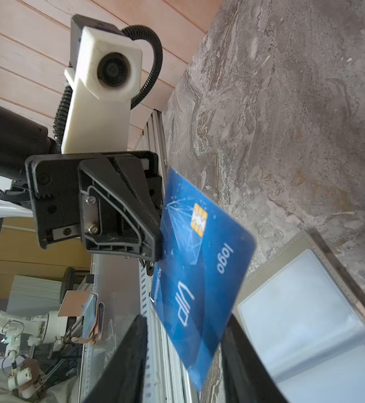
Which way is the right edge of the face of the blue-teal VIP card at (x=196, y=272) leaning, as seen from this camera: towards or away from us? towards
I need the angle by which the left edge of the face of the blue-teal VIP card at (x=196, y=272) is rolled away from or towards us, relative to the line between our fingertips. away by 56 degrees
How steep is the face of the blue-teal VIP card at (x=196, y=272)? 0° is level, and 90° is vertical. 20 degrees
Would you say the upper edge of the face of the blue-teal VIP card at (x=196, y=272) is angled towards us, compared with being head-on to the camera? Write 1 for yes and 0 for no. 1
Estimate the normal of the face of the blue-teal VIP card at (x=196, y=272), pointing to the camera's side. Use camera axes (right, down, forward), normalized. [-0.82, 0.12, -0.56]
